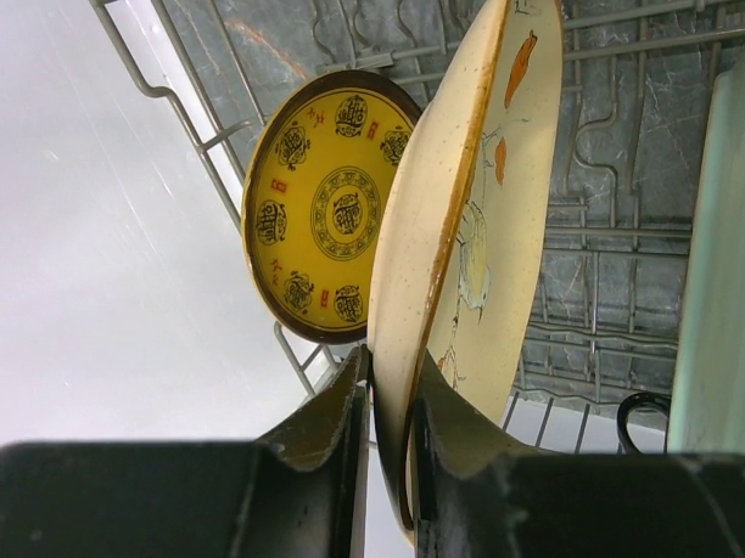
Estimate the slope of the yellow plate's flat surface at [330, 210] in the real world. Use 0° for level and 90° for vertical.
79 degrees

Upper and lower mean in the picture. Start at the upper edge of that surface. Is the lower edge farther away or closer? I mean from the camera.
Farther away

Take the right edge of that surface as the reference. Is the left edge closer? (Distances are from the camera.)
Yes

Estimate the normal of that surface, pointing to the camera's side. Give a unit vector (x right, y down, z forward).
(0.72, 0.20, -0.66)

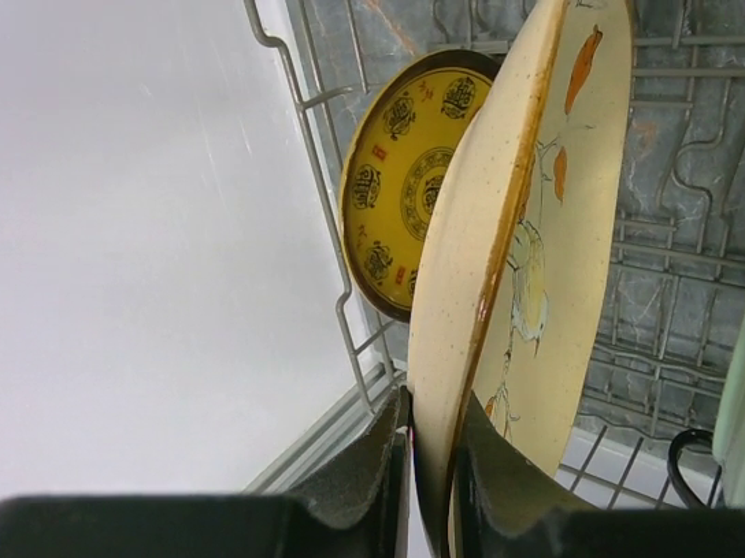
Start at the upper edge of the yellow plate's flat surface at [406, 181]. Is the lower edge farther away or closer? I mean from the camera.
Farther away

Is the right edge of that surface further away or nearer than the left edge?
Further away

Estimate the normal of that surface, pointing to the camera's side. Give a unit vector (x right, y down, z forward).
(0.62, 0.30, -0.73)

